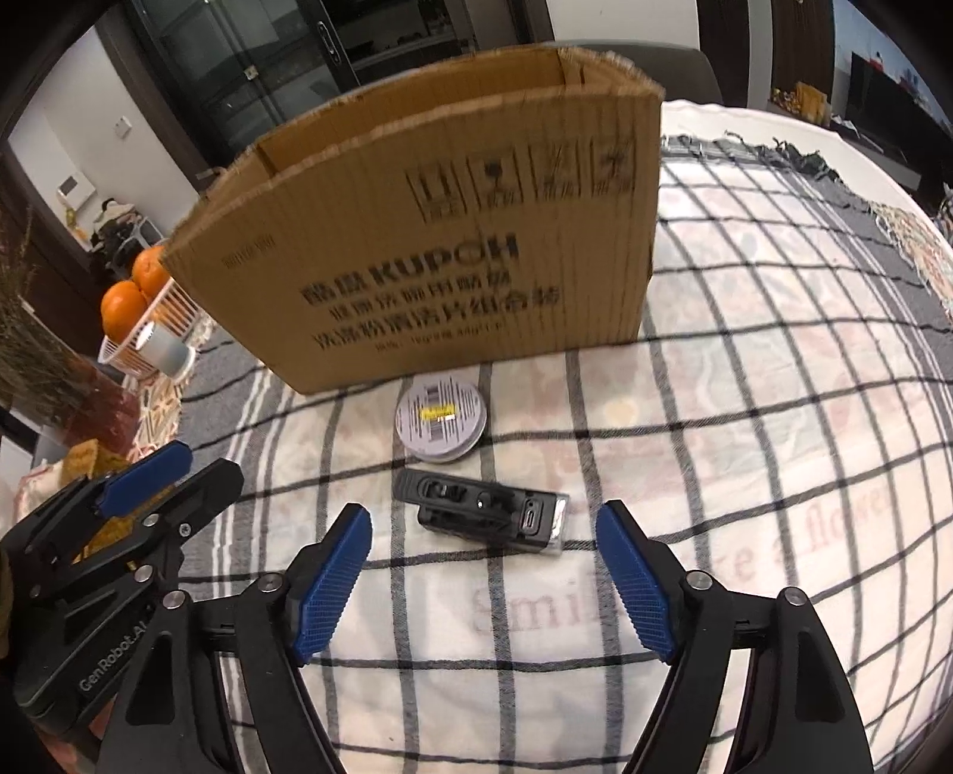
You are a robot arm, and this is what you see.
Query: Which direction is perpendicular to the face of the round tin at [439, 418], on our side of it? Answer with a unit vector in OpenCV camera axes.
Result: x=-0.24, y=-0.48, z=-0.85
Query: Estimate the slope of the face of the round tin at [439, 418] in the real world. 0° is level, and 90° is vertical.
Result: 1 degree
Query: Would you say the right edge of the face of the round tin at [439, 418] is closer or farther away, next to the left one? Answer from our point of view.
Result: closer
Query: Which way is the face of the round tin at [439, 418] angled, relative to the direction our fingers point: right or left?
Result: left
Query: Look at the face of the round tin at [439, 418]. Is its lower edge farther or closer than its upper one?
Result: closer
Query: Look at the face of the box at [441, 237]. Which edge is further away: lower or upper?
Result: lower
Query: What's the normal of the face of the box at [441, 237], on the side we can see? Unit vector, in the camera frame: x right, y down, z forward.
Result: x=0.03, y=0.87, z=-0.50
